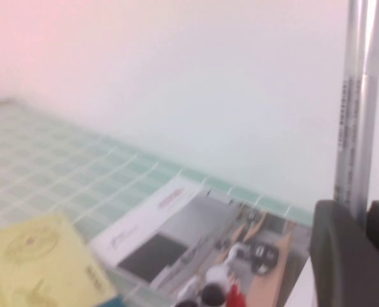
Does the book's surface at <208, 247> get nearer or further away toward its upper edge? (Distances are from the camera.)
Further away.
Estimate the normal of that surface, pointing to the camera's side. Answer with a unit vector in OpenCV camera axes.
[0.08, -0.88, -0.46]
